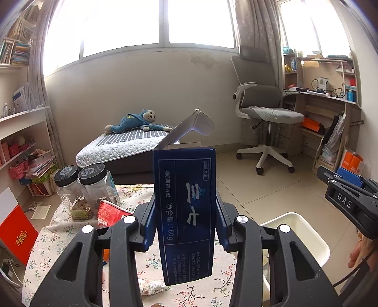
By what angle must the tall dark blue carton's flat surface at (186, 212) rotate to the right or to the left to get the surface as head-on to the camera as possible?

Turn it 10 degrees left.

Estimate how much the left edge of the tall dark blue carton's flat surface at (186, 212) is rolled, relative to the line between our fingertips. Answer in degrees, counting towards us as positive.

9

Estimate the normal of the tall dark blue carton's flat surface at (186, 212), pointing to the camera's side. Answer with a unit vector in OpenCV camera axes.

x=0.18, y=-0.08, z=-0.98

